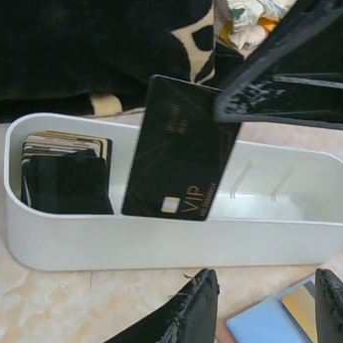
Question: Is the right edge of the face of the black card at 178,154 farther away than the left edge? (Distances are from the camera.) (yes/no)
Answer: Yes.

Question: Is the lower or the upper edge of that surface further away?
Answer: Lower.

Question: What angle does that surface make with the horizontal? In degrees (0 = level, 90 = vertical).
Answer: 75 degrees.

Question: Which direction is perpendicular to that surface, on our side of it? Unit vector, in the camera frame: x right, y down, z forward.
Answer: [0.12, 0.52, -0.85]

